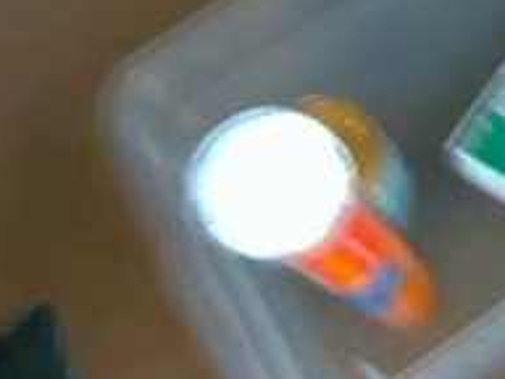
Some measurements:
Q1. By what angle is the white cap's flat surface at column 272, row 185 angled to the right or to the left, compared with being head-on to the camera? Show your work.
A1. Normal (right, down, forward): (-0.28, -0.19, -0.94)
Result: left by 16 deg

